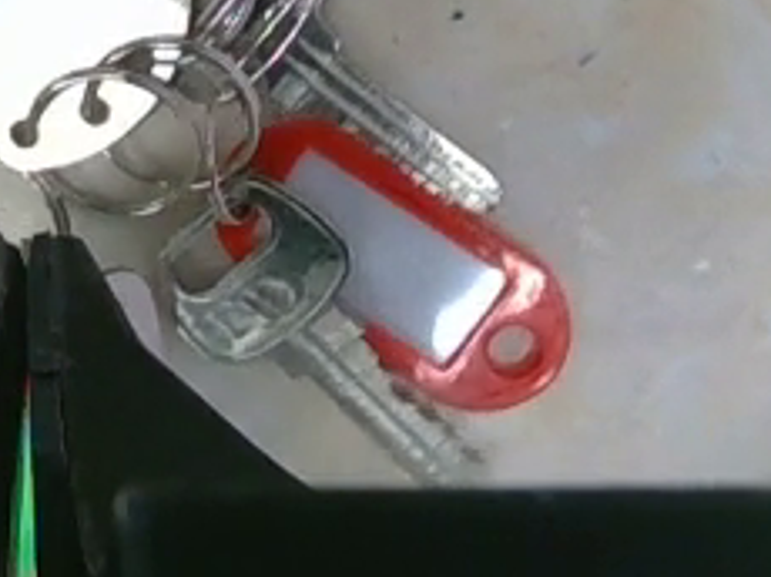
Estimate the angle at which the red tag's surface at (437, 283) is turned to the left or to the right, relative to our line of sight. 7 degrees right
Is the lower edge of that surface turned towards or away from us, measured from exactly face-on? away
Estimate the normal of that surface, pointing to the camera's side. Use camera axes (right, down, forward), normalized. [0.09, 0.22, -0.97]
